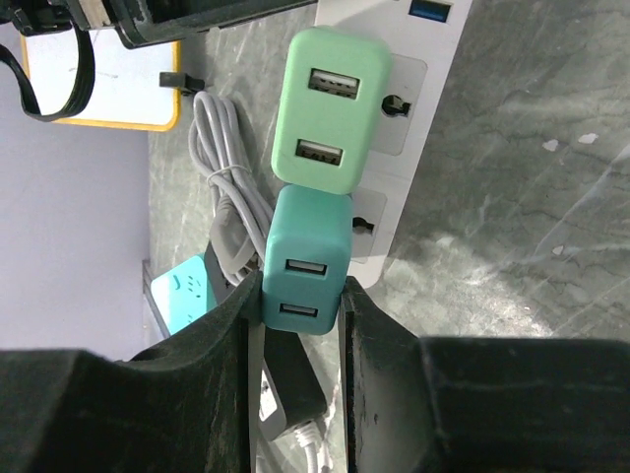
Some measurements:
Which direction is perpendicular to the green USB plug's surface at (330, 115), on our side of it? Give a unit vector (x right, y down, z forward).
[-0.09, 0.45, -0.89]
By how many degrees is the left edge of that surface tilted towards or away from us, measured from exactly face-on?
3° away
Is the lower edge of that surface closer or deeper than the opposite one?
deeper
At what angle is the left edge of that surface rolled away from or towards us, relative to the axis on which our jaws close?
4° away
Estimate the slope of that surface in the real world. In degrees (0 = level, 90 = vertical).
52°
